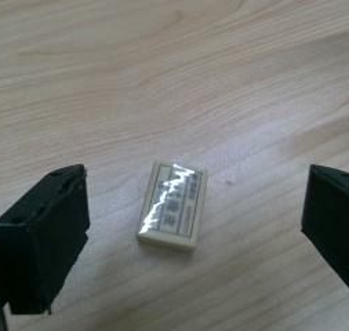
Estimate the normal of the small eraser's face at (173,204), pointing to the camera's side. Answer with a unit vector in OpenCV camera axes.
(0.05, -0.46, -0.89)

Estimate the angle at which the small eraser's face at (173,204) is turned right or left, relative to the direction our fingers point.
Right by 2 deg.

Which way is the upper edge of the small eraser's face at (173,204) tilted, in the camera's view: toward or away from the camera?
Away.

